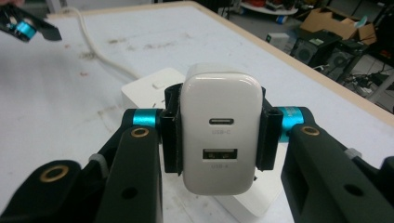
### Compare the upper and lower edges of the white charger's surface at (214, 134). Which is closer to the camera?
Upper.

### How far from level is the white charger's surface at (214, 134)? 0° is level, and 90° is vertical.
62°.

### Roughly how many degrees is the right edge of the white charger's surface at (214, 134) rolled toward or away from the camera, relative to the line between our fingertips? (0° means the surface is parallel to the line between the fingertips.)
0°.

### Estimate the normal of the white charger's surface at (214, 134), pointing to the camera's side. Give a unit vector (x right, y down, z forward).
(0.01, 0.29, -0.96)

